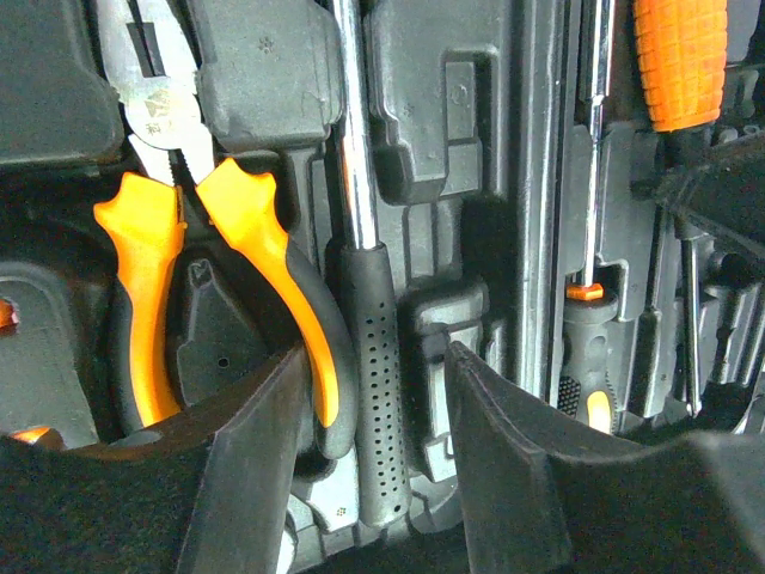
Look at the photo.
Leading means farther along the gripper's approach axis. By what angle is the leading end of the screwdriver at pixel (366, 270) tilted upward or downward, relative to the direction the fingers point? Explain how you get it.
Ends: upper (343, 0); lower (389, 526)
Axis, lower to upper (right, down, forward): [-0.07, -0.94, -0.33]
Fingers: [0.00, -0.76, 0.65]
Result: 60° upward.

